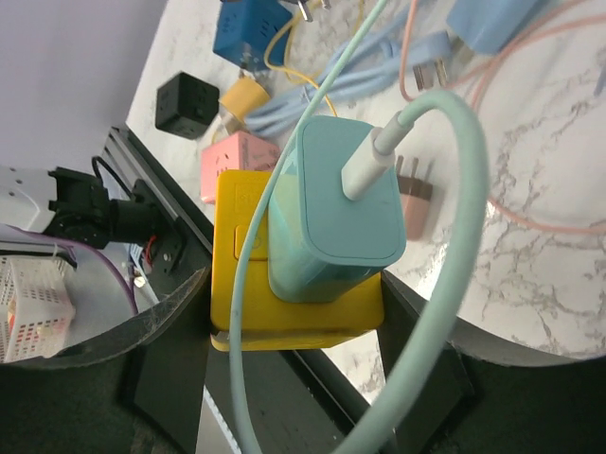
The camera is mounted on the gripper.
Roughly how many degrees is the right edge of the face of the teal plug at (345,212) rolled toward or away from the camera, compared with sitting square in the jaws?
Away by 15 degrees.

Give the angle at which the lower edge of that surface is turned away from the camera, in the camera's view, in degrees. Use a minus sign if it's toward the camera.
-26

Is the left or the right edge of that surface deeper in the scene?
Right.

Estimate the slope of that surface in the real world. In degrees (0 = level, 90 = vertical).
58 degrees.

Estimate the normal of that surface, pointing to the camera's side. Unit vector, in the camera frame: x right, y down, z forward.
[0.26, -0.38, -0.89]

